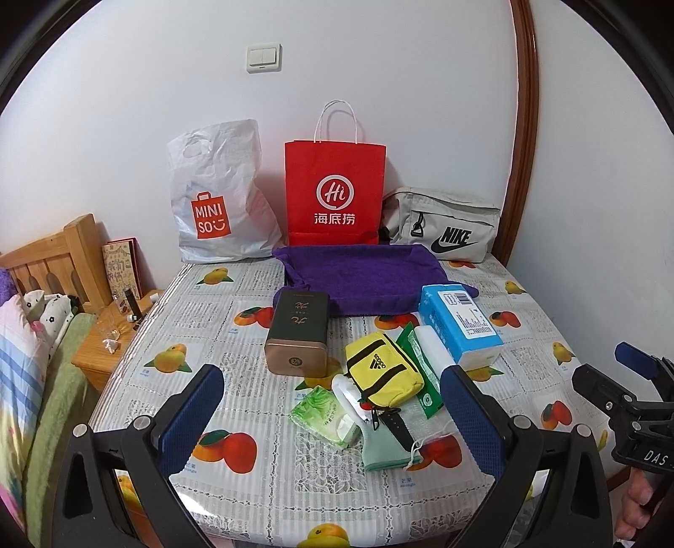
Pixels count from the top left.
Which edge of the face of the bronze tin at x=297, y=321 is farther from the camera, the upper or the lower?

Upper

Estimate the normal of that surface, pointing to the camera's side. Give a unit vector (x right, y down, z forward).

x=0.04, y=-0.85, z=-0.53

